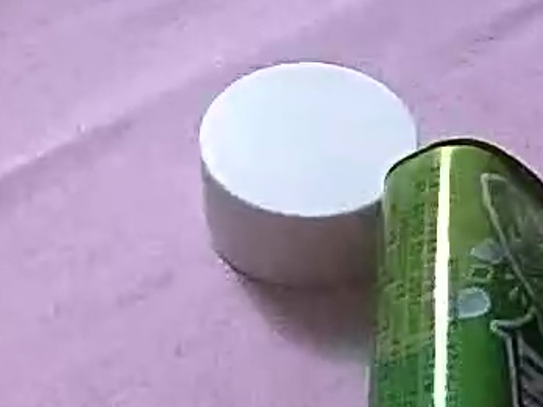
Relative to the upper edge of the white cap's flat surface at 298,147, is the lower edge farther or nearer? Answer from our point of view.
nearer
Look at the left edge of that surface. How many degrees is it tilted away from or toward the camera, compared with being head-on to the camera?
3 degrees toward
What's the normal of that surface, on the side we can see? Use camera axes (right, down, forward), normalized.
[0.01, -0.64, -0.76]
